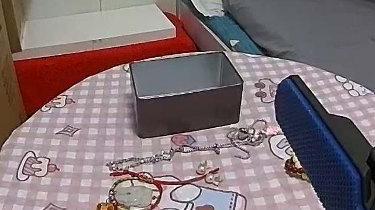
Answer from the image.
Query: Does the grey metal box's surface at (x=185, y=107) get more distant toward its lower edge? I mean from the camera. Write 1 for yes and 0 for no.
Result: 1
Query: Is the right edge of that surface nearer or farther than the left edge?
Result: farther
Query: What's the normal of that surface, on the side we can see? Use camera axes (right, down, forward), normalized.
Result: x=0.24, y=0.59, z=-0.77
